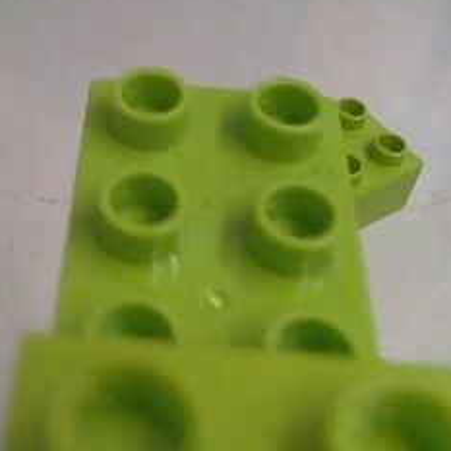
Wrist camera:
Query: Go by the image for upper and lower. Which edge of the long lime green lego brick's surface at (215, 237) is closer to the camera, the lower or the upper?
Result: the lower edge
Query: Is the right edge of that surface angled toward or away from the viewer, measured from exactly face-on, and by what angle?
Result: away from the viewer by 7 degrees
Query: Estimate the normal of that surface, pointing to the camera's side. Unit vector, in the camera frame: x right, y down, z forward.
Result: x=0.11, y=-0.62, z=-0.78
